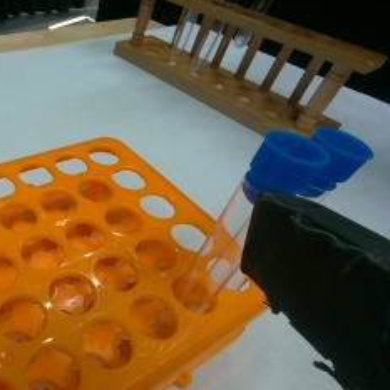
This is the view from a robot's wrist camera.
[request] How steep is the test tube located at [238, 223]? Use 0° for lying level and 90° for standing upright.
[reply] 87 degrees
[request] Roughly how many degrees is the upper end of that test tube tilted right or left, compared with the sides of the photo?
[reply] 32 degrees right
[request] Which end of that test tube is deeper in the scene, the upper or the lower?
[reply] lower
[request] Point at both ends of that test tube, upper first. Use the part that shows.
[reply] [295, 132] and [186, 306]
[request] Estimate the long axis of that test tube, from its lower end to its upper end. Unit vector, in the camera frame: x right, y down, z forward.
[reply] x=0.31, y=-0.72, z=-0.62
